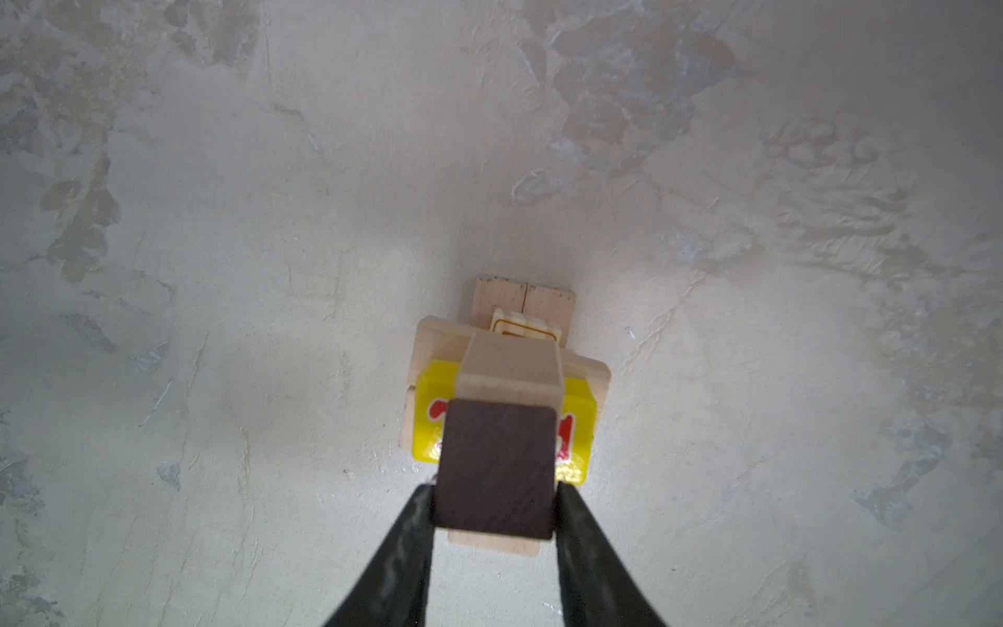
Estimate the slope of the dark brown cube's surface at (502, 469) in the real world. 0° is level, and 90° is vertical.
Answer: 31°
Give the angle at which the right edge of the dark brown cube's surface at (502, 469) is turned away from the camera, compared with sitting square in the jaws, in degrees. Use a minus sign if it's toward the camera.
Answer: -1
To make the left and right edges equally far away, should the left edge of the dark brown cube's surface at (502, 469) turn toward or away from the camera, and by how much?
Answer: 0°
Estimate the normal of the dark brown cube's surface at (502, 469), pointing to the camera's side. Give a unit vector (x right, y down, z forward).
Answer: x=0.00, y=-0.34, z=-0.94
